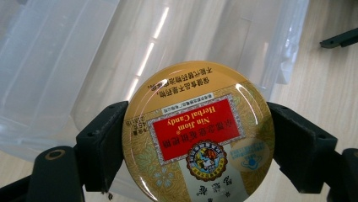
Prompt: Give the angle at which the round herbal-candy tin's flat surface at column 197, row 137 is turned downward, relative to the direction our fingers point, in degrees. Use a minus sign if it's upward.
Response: -21

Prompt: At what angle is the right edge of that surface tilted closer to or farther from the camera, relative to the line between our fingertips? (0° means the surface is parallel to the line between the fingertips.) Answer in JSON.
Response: {"direction": "farther", "degrees": 2}

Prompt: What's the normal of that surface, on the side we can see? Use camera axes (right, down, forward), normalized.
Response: (0.03, -0.06, -1.00)

